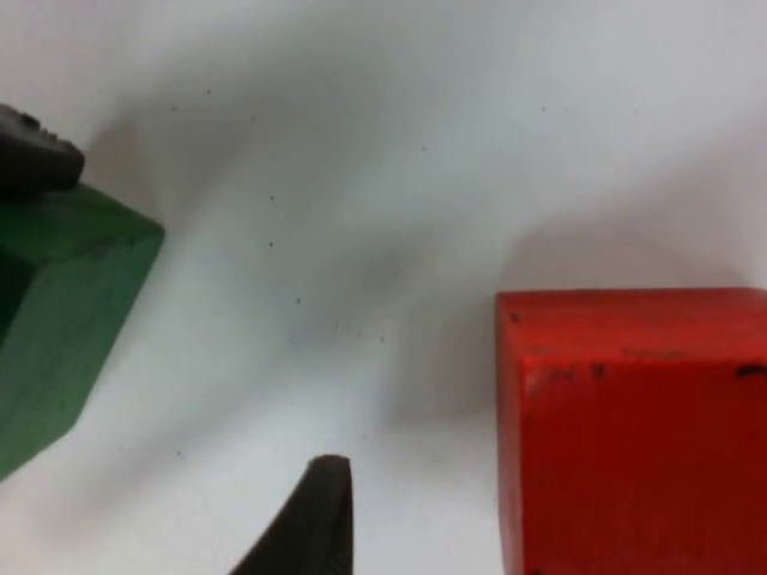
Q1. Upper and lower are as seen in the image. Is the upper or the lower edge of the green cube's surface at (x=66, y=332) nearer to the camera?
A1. upper

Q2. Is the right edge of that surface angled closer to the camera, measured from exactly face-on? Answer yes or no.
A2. no

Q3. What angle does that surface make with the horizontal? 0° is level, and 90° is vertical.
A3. 90 degrees

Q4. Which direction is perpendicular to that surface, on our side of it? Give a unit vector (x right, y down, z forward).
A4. x=0.89, y=0.46, z=0.00

